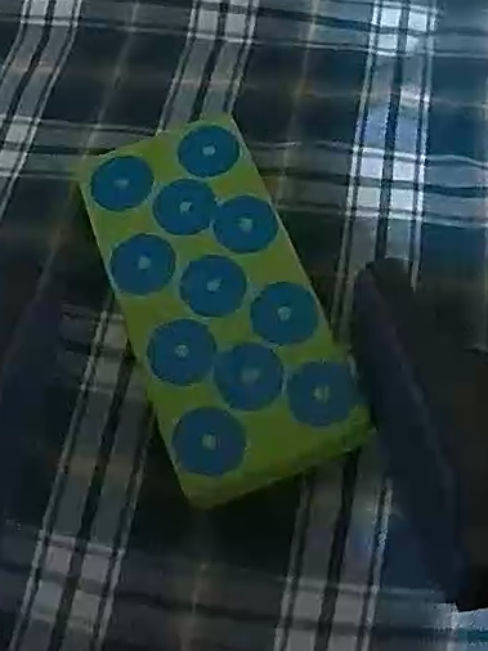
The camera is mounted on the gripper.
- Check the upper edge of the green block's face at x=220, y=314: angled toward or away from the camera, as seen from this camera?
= away
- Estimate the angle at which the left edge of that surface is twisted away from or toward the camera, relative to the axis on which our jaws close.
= 6 degrees away
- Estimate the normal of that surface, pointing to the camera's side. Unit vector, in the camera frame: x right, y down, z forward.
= [-0.07, -0.35, -0.93]
